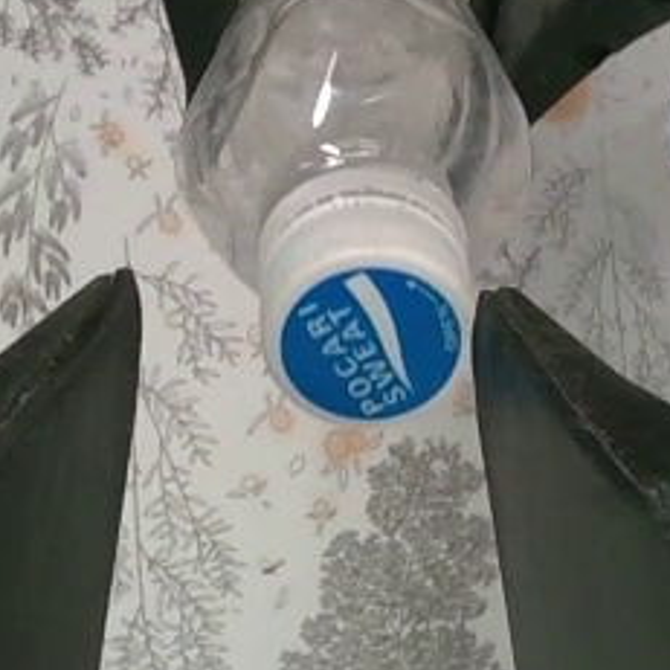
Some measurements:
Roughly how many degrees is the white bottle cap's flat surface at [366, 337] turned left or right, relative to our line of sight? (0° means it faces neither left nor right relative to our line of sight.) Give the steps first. Normal (right, down, forward): x=0.05, y=0.52, z=-0.86
Result: 5° right
